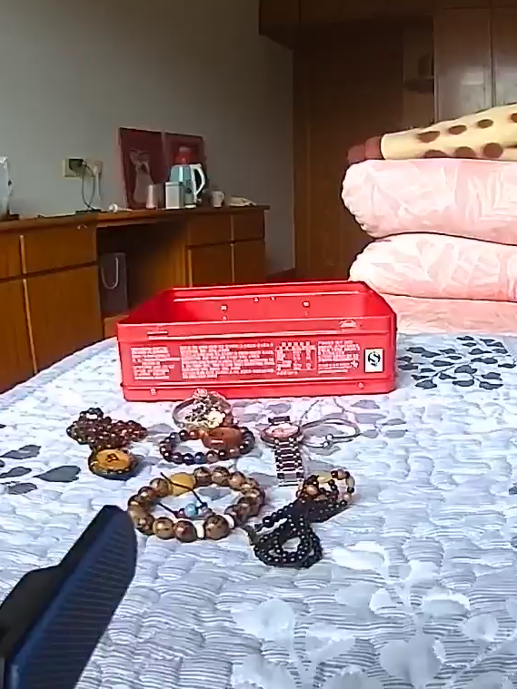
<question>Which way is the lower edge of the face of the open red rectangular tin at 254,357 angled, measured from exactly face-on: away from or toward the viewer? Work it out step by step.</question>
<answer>Normal (right, down, forward): [-0.05, 0.23, -0.97]
Result: Away.</answer>
